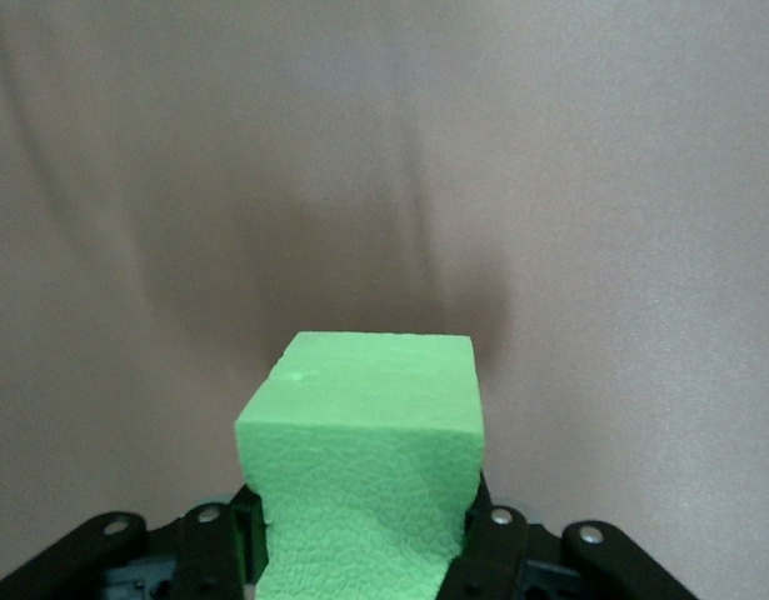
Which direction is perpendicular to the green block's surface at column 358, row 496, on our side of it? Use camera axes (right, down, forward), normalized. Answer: (-0.08, 0.22, -0.97)
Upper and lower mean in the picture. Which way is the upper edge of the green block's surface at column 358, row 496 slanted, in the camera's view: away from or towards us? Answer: towards us
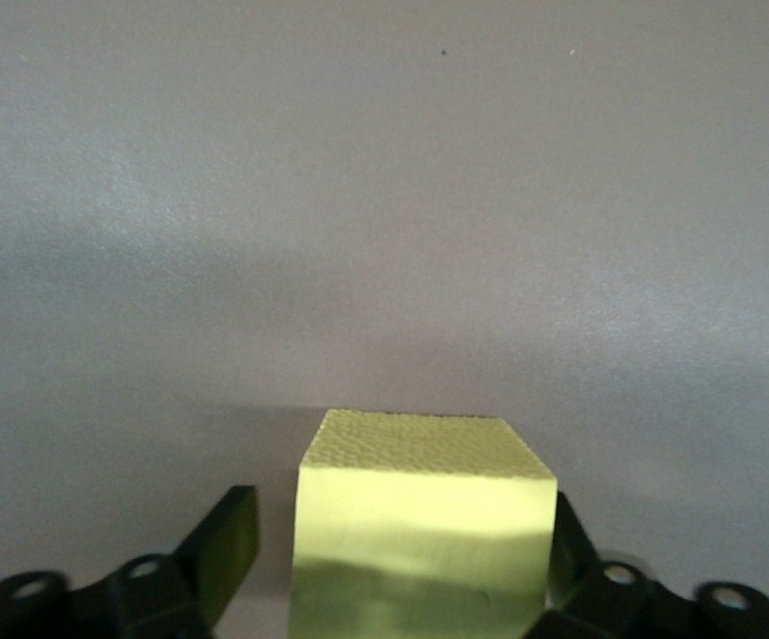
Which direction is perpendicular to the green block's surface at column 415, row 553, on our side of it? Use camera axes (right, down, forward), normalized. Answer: (0.02, -0.01, -1.00)
